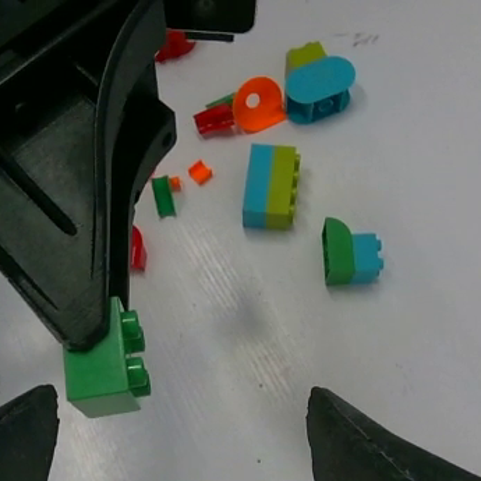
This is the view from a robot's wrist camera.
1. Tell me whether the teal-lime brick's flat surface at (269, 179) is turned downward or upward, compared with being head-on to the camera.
Up.
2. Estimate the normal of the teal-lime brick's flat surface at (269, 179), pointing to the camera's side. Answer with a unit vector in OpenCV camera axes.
(-0.03, -0.41, -0.91)
